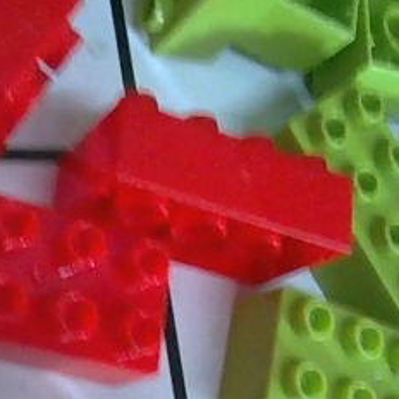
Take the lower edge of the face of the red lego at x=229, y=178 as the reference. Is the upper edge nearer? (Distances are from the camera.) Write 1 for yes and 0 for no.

0

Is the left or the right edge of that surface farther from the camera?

The right edge

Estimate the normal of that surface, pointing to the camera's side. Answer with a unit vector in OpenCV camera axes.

[0.58, -0.30, -0.76]

